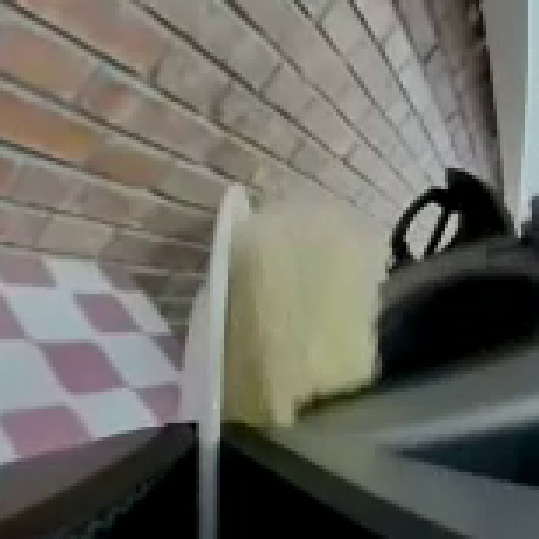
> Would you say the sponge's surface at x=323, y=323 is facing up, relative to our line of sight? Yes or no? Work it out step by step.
Normal (right, down, forward): (0.64, 0.19, -0.75)
Result: no
